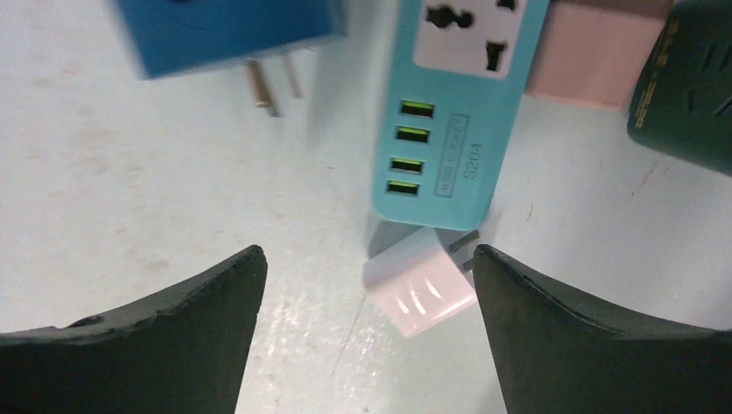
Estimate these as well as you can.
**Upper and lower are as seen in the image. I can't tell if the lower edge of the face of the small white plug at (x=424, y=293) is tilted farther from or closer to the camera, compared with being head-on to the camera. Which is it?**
Farther.

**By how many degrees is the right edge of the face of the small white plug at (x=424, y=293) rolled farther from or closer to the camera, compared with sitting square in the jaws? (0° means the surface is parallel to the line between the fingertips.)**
Closer by 1°.

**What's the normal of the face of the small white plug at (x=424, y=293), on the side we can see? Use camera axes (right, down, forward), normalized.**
[-0.02, 0.39, -0.92]

